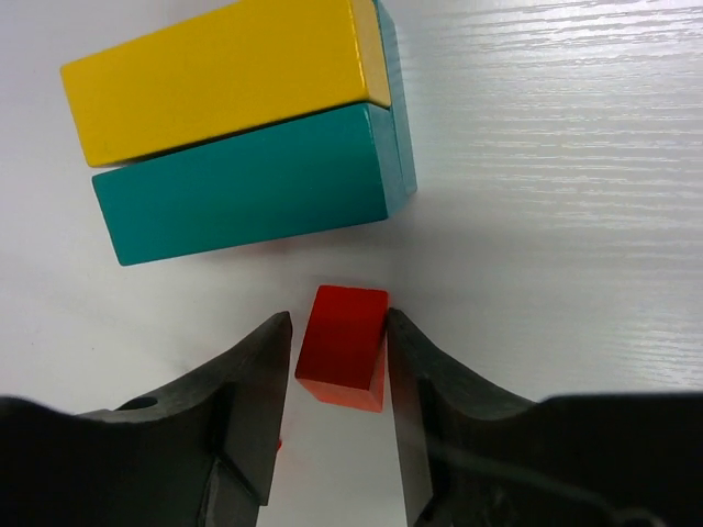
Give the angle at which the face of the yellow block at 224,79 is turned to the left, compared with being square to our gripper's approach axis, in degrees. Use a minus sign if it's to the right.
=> 18
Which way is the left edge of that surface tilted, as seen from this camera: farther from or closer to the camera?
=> Farther from the camera.
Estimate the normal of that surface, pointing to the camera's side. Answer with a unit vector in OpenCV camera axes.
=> [-0.27, 0.24, -0.93]
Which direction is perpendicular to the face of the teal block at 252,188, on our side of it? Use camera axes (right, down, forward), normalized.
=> [-0.26, 0.27, -0.93]
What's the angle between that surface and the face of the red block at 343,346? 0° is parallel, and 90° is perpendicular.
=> 46°.
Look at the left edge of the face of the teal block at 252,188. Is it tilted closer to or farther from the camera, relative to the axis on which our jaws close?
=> Farther from the camera.
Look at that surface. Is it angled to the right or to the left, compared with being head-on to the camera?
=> To the left.
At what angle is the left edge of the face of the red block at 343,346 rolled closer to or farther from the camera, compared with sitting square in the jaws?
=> 9° farther from the camera.
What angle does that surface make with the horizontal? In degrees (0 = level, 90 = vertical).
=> 44°.
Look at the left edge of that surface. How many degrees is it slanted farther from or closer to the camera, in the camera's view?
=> 12° farther from the camera.
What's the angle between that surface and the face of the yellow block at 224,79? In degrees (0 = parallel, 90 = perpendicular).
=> 44°.
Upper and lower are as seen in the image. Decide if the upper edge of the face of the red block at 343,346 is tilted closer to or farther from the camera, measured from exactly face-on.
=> Farther from the camera.
